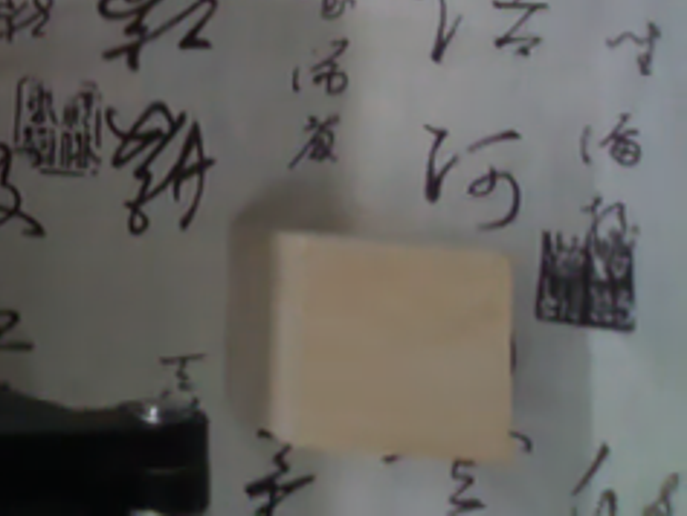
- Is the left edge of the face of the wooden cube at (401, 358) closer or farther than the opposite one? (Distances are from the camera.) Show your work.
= Normal (right, down, forward): (0.35, 0.05, -0.93)
Result: closer
